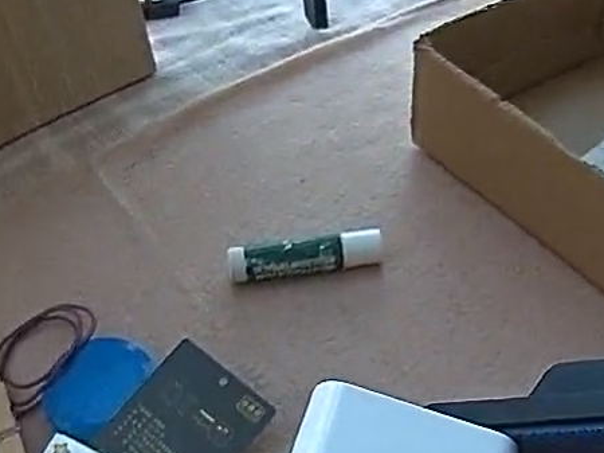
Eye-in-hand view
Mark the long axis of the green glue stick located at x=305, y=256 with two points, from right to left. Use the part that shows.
x=383, y=245 and x=227, y=267
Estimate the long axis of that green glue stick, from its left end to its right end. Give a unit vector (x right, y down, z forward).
(0.99, -0.14, 0.05)
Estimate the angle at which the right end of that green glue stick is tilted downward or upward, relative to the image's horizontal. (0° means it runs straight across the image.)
Up by 8 degrees
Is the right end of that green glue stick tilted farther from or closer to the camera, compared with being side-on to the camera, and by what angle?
Farther by 3 degrees
